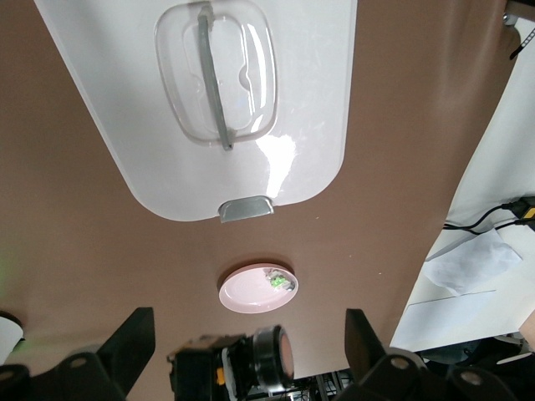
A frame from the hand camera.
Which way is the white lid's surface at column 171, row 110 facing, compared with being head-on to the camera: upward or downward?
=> Down
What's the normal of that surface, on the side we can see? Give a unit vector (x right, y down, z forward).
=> (0.16, 0.65, -0.74)
